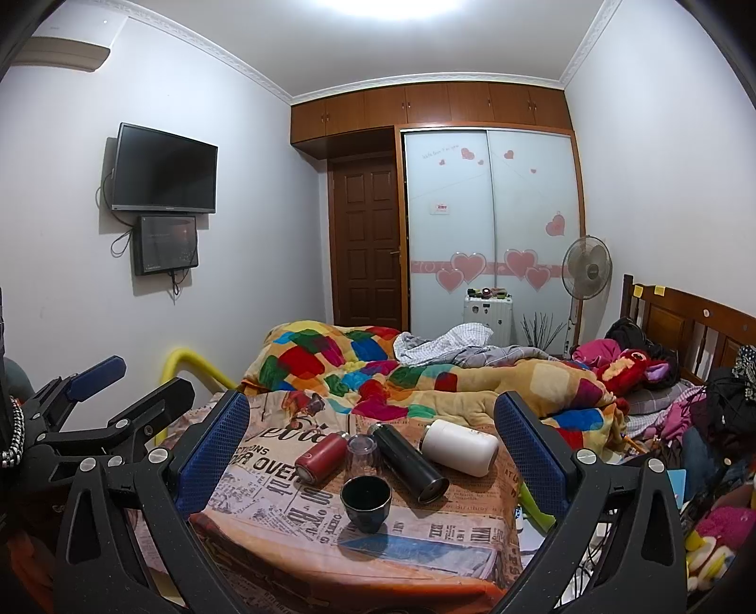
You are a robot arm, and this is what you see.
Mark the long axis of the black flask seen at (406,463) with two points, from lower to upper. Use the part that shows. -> (437,501) and (376,425)
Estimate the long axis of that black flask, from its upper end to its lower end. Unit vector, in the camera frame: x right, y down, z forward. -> (0.43, 0.24, -0.87)
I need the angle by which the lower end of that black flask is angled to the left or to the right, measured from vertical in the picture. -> To the right by 39 degrees
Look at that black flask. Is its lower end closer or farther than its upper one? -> Closer
